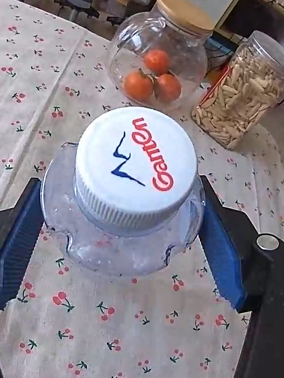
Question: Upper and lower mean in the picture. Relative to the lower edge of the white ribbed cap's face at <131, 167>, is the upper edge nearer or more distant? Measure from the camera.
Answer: More distant

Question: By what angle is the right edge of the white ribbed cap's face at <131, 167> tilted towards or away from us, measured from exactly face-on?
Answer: Away from us by 9°

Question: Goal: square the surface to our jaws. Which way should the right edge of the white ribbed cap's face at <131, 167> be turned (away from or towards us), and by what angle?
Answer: Turn it towards us by 5°

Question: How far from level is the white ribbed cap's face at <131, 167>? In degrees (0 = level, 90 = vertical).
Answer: 18°

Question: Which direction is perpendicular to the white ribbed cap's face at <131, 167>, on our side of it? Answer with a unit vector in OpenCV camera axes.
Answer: x=0.17, y=-0.41, z=-0.89

